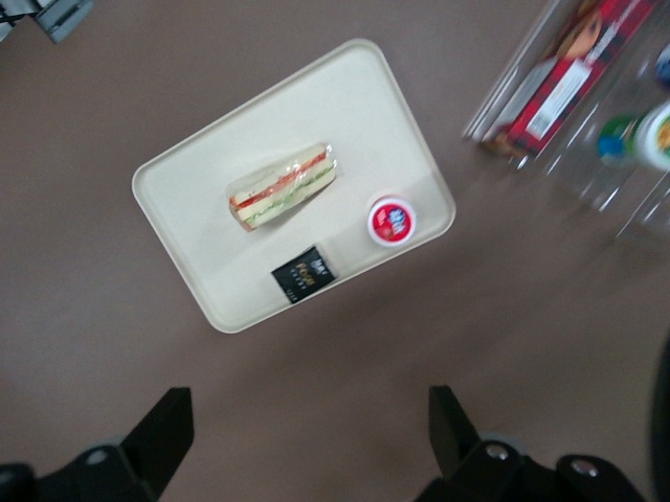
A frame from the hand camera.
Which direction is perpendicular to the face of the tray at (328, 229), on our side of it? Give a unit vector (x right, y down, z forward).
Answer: (-0.09, 0.21, -0.97)
